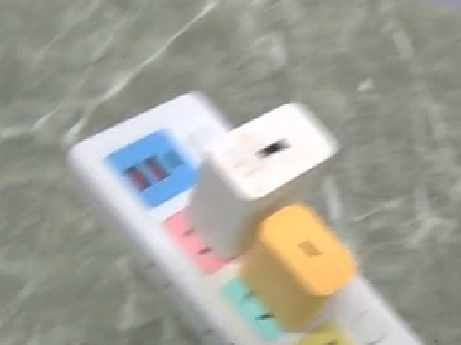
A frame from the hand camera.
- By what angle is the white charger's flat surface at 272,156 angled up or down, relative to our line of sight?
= up by 36°
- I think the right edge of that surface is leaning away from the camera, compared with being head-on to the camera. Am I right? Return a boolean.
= true
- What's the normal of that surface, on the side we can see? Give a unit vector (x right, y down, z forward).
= [0.22, -0.55, -0.80]
